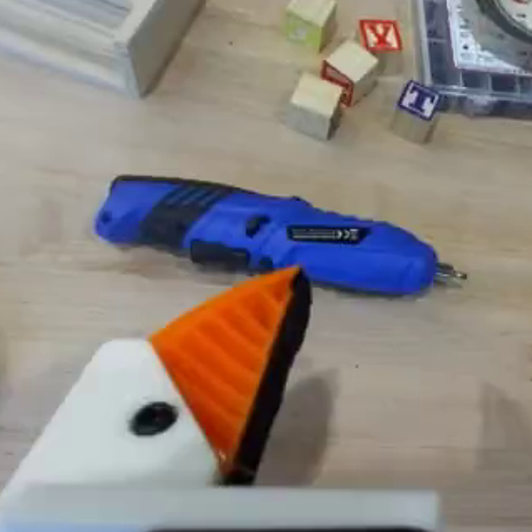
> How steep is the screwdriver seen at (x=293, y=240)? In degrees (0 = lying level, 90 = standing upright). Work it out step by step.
Ends: right (x=463, y=278); left (x=99, y=197)
Axis, left to right (right, down, forward): x=0.97, y=0.22, z=-0.10
Up: x=0.03, y=-0.38, z=-0.93
Result: 2°
